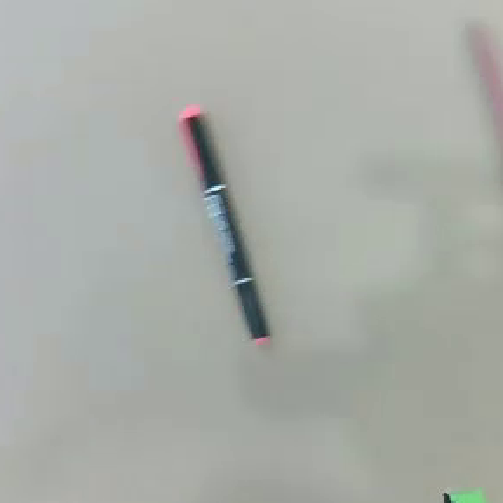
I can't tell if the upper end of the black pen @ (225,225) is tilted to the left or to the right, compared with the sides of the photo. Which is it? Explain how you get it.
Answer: Ends: upper (188,107); lower (262,343)
Result: Left
